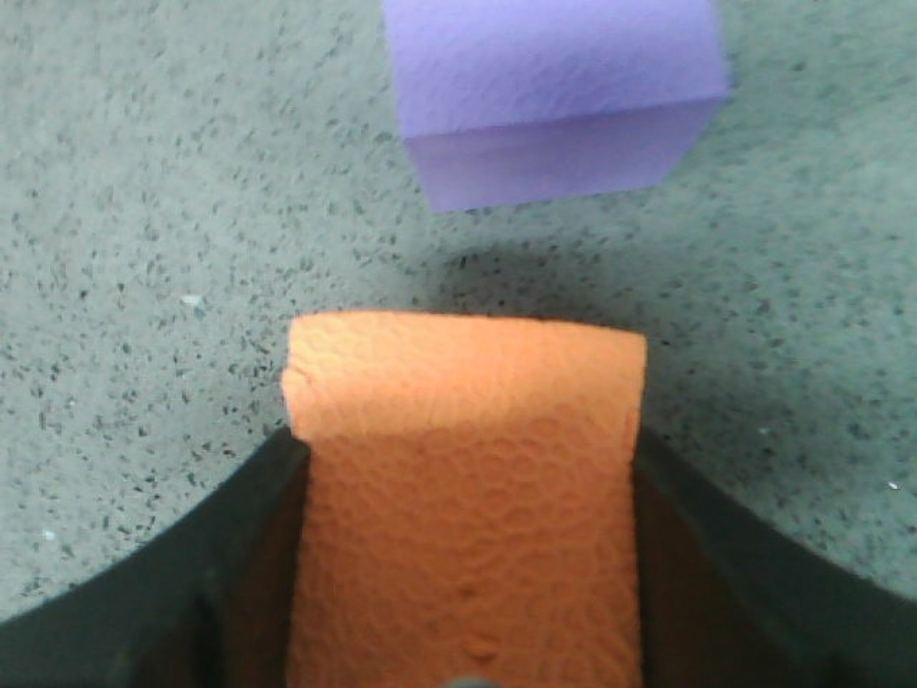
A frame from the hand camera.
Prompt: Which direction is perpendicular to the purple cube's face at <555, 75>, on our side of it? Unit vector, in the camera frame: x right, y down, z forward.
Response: [-0.07, -0.06, -1.00]

